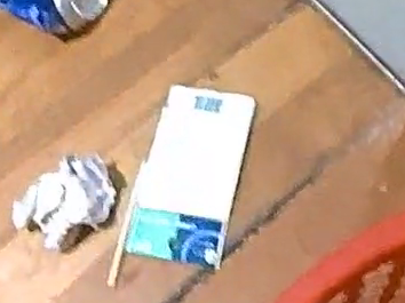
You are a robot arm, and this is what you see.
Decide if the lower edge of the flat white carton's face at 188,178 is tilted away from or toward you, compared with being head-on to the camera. toward
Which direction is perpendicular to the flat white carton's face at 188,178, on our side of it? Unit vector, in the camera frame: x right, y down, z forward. (-0.06, -0.37, -0.93)
